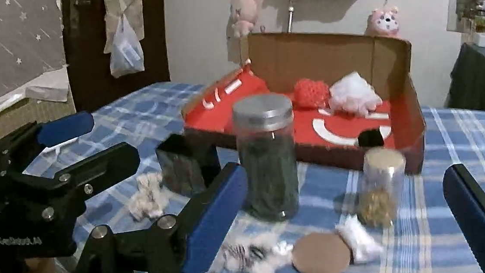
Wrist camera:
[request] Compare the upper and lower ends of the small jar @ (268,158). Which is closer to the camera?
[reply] Upper.
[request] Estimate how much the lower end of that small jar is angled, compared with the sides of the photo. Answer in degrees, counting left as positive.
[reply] -7
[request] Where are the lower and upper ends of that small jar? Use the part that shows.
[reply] (277,221) and (262,94)
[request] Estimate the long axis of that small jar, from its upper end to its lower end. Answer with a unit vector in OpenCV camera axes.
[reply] (0.11, 0.89, 0.44)
